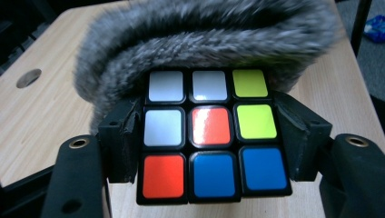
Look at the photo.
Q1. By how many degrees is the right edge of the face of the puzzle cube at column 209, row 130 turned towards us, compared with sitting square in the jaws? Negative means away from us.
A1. -1

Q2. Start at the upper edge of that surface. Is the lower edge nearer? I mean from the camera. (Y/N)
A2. Y

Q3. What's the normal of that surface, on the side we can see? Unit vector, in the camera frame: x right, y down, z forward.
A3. x=0.02, y=-0.41, z=-0.91

